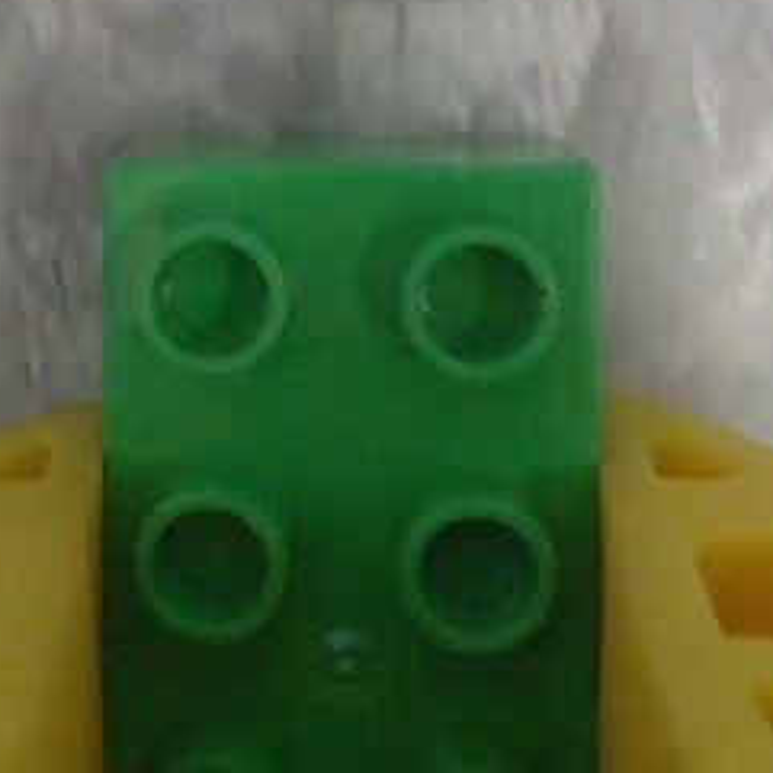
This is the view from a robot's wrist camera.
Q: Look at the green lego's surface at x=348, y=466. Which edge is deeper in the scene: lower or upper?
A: The lower edge.
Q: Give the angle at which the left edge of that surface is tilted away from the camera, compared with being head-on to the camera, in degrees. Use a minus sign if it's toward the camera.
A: 2
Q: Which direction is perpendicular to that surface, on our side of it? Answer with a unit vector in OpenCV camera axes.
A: (-0.01, 0.26, -0.97)
